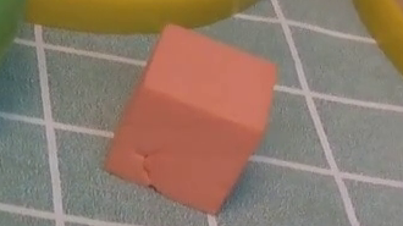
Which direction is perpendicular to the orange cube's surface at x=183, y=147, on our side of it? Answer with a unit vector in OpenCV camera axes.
[-0.12, 0.52, -0.85]
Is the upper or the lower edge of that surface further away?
lower
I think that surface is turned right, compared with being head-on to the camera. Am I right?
no
